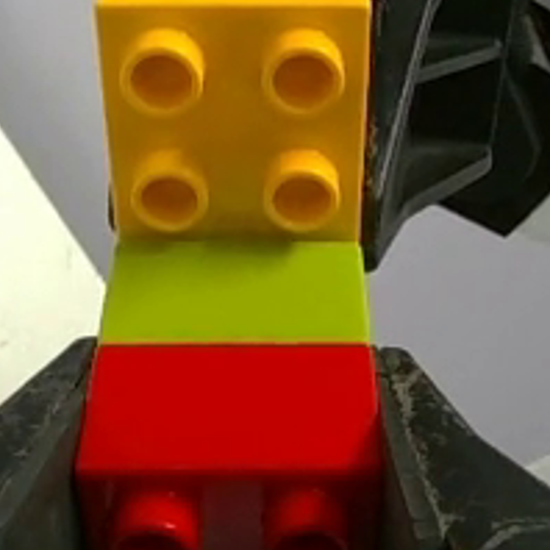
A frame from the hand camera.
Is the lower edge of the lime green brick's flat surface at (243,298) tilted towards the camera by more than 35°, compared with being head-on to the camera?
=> yes
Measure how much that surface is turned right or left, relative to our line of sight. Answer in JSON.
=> {"direction": "left", "degrees": 4}
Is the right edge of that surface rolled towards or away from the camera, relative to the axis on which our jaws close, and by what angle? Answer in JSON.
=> {"direction": "towards", "degrees": 1}
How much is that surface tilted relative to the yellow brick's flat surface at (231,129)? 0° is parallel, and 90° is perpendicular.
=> 85°
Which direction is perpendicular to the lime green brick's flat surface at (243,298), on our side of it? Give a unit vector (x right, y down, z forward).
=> [-0.03, -0.75, -0.66]
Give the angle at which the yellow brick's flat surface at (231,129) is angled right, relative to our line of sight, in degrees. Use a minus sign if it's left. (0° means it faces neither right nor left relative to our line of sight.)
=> -3
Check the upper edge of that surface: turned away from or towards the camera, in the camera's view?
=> towards
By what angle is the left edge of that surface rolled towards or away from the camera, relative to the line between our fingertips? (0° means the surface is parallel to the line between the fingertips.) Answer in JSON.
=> {"direction": "none", "degrees": 0}
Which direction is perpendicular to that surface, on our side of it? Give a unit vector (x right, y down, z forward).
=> [-0.01, 0.59, -0.81]
